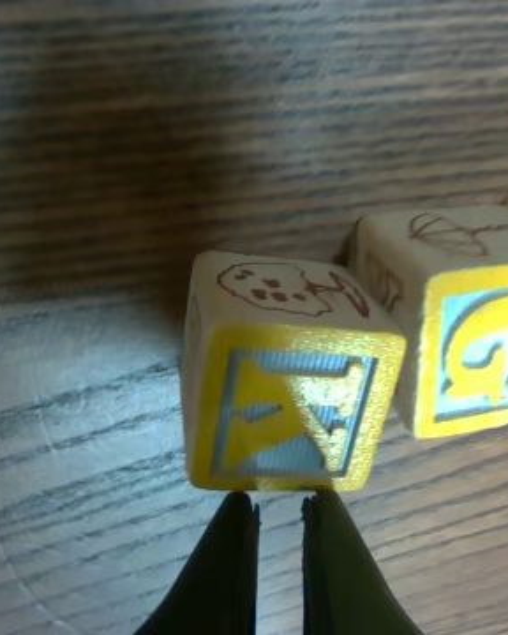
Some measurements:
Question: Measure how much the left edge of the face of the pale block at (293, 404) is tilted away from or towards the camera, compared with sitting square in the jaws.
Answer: towards by 5 degrees

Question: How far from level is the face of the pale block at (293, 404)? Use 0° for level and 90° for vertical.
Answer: 7 degrees

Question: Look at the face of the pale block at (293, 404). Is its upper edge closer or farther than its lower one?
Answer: closer

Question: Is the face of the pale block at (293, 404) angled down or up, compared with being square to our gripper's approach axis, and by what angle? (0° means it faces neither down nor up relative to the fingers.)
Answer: up by 5 degrees

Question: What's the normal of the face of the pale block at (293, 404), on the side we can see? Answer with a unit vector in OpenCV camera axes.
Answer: (0.05, 0.36, -0.93)

